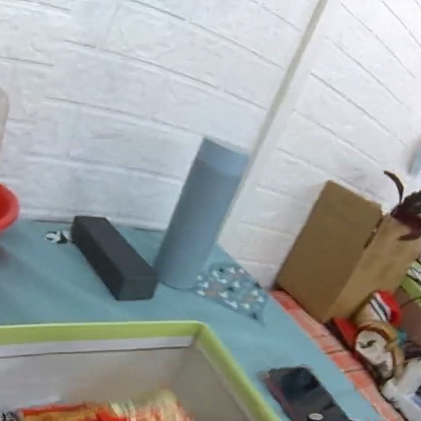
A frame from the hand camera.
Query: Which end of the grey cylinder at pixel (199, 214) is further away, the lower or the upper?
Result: Lower.
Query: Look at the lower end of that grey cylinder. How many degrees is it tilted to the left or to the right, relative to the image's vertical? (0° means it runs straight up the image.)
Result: 20° left.
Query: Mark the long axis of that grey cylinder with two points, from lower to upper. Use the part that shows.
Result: (172, 286) and (225, 142)
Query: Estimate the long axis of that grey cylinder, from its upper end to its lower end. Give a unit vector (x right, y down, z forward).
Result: x=-0.34, y=0.91, z=0.25
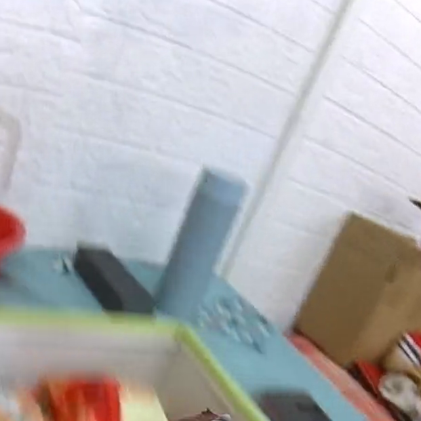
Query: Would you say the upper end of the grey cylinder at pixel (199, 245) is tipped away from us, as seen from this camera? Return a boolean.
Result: False
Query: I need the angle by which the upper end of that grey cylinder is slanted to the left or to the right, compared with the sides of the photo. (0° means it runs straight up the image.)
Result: 22° right.
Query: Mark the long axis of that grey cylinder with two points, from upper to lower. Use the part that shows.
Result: (228, 174) and (171, 315)
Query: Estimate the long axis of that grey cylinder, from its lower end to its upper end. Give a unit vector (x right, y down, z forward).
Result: x=0.36, y=-0.91, z=-0.19
